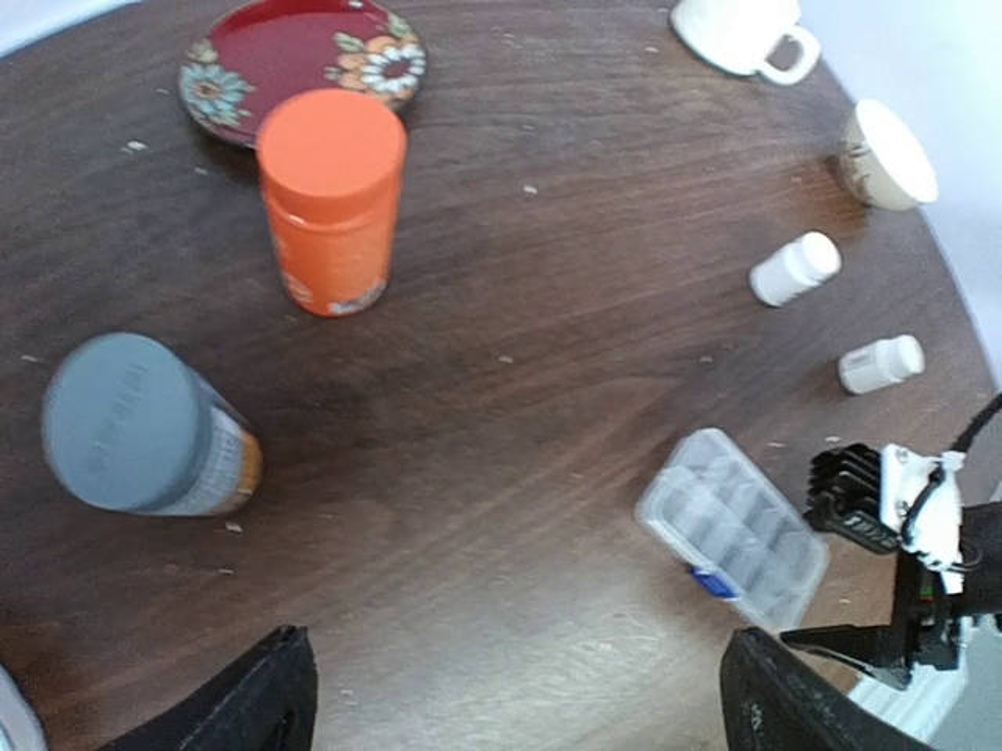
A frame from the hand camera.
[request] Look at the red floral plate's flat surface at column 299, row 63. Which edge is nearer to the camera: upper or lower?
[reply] lower
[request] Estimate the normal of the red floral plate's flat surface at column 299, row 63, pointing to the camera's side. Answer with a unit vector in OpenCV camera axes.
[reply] (0.27, -0.24, -0.93)
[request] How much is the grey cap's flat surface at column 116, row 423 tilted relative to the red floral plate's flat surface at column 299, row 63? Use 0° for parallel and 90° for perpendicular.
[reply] 1°
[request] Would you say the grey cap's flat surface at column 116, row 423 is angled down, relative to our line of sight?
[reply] no
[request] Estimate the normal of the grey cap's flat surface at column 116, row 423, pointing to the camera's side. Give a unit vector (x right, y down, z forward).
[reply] (0.27, -0.26, -0.93)
